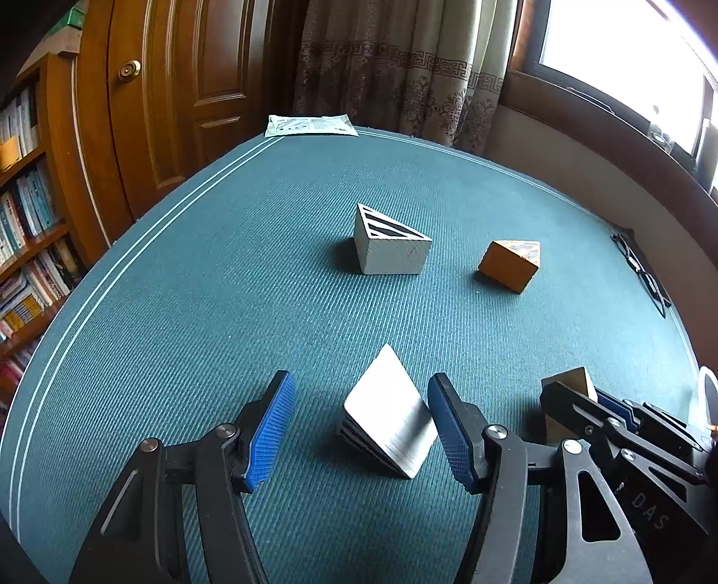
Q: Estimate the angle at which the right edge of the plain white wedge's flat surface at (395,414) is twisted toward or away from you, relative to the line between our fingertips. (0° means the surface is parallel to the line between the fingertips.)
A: Away by 42 degrees.
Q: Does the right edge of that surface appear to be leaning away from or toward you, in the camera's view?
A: Away.
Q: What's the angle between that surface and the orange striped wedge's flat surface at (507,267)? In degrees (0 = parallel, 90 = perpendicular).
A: 90 degrees.
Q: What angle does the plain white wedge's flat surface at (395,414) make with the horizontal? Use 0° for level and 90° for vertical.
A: 43 degrees.
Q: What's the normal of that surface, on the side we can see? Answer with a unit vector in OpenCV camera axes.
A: x=0.68, y=-0.19, z=-0.71
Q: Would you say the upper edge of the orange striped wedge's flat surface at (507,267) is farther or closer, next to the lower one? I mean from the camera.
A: Closer.
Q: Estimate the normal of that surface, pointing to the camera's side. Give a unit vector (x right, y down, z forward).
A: x=-0.51, y=0.57, z=-0.64
